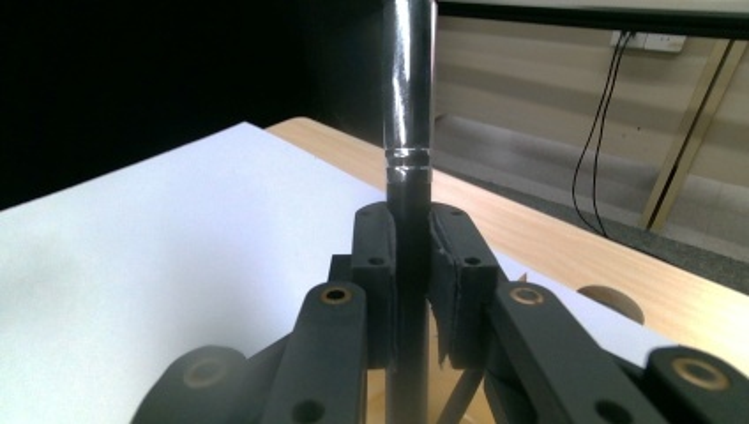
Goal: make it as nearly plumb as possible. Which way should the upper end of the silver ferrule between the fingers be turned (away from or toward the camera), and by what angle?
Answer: turn it 30 deg toward the camera
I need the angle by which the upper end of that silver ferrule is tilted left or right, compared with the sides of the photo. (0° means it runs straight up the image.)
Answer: 0 deg
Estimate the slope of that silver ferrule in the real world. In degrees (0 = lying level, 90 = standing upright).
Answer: 60 deg
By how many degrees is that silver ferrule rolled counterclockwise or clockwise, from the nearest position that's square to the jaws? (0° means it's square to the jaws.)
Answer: 1 deg counterclockwise
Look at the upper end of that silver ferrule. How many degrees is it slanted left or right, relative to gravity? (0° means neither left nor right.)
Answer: 1 deg right
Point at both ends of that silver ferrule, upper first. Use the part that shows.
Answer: (409, 0) and (409, 182)
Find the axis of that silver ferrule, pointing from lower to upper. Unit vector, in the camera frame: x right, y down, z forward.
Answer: (-0.01, -0.99, -0.10)
